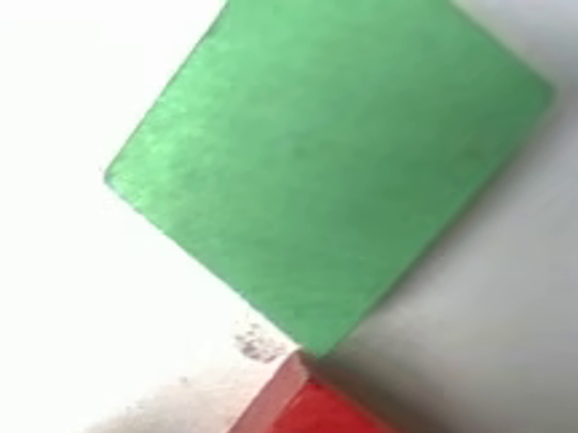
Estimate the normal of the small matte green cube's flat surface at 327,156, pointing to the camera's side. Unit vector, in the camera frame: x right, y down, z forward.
(0.10, -0.04, -0.99)

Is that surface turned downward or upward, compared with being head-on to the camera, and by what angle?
up by 5°

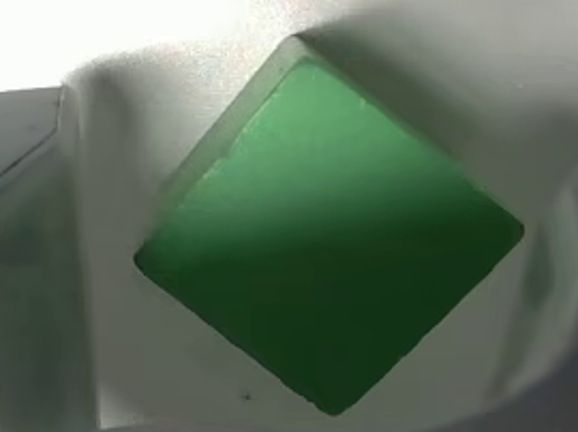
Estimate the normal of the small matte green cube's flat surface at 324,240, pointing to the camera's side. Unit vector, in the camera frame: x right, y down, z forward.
(0.10, 0.26, -0.96)

